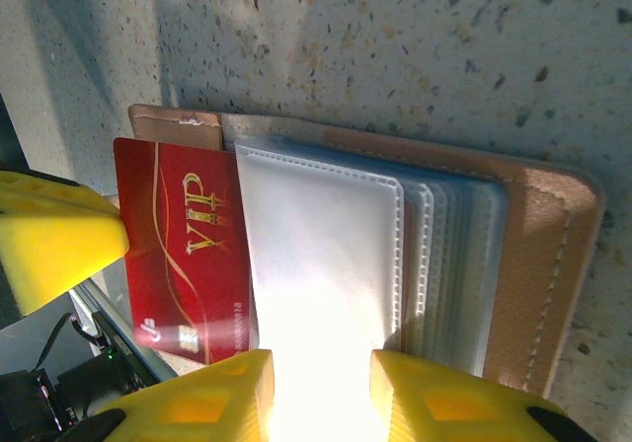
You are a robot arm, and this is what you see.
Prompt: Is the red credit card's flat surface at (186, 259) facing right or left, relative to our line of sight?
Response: Left

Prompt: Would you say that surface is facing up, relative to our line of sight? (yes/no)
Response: No

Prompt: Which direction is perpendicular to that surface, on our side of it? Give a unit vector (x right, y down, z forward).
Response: (-0.35, 0.28, -0.89)

